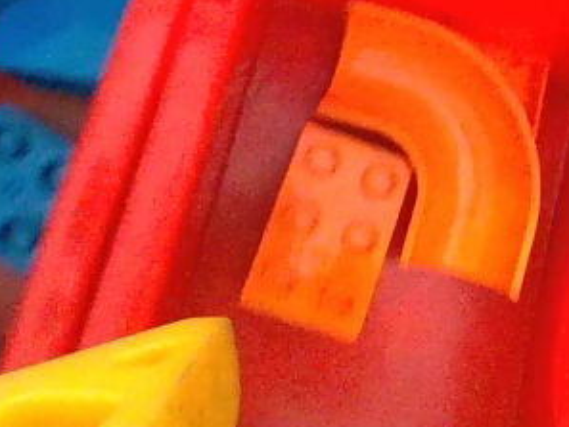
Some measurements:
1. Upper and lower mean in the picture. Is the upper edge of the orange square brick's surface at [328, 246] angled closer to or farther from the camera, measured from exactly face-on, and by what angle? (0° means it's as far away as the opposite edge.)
2 deg closer to the camera
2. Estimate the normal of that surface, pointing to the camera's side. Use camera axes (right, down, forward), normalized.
[-0.02, 0.00, -1.00]
